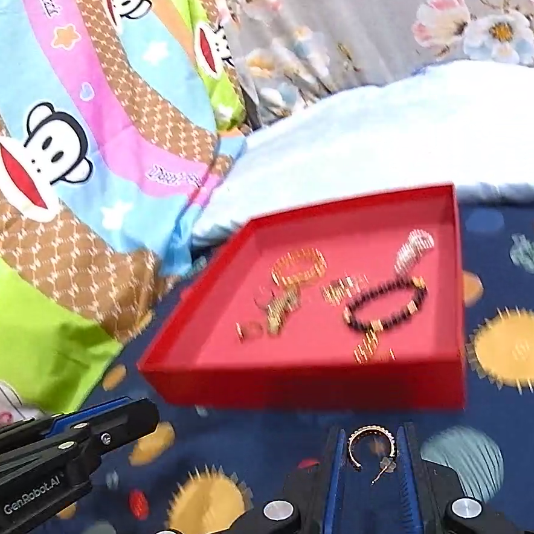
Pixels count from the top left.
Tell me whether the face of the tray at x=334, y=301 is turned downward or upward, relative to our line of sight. up
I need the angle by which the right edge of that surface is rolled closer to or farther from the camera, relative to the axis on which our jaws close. 14 degrees closer
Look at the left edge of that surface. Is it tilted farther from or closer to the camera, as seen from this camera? farther
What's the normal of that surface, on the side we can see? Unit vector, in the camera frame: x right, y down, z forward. x=-0.40, y=-0.80, z=-0.45
